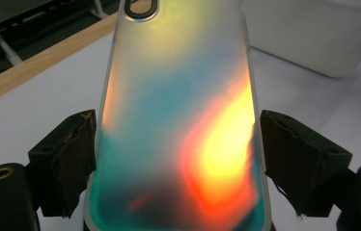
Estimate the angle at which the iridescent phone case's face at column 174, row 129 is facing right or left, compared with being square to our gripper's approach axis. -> 7° left
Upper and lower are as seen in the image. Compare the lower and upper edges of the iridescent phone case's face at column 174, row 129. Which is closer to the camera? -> the lower edge
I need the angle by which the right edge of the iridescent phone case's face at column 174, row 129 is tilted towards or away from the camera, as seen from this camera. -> 1° towards the camera
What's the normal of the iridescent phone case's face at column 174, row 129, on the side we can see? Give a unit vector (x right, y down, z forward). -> [0.01, -0.37, -0.93]
